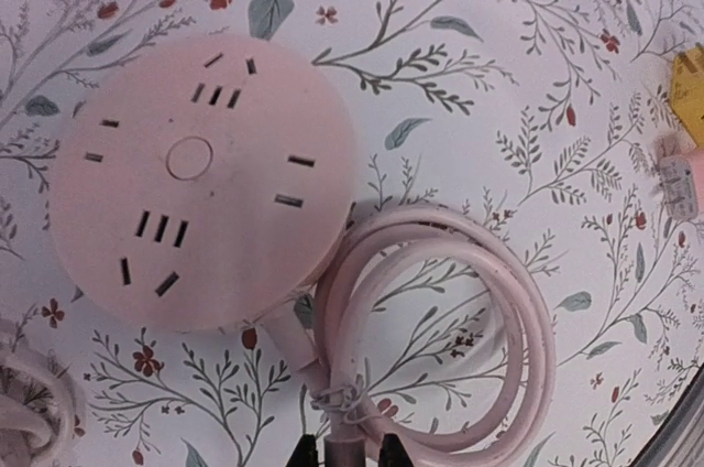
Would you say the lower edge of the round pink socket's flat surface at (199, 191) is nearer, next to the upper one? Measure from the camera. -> yes
